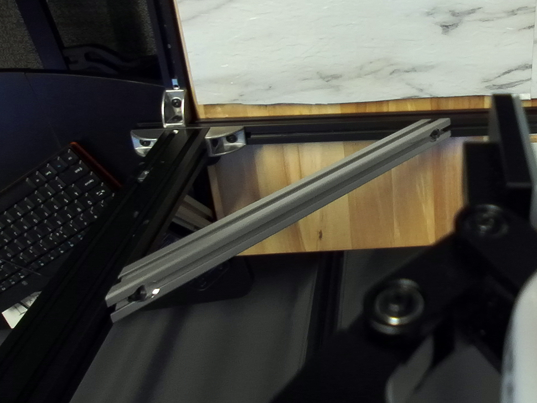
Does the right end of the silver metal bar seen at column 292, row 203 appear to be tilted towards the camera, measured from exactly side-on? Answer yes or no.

No.

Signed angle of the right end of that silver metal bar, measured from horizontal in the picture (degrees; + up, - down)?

28

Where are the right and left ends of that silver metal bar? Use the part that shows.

column 449, row 120 and column 103, row 302

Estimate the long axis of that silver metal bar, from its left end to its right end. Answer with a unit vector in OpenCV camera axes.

[0.83, -0.42, 0.36]

